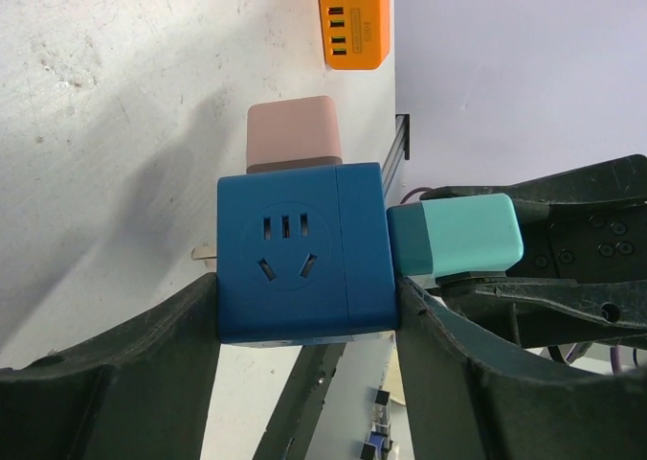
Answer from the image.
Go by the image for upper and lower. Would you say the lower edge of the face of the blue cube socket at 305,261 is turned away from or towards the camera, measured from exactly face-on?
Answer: Towards the camera
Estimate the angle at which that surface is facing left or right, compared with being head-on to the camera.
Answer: 5 degrees left
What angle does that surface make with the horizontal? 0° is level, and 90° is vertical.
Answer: 77 degrees
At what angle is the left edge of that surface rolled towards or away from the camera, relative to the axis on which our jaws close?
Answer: 2 degrees away from the camera
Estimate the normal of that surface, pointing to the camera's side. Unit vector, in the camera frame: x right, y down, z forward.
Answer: [-0.05, -0.34, -0.94]
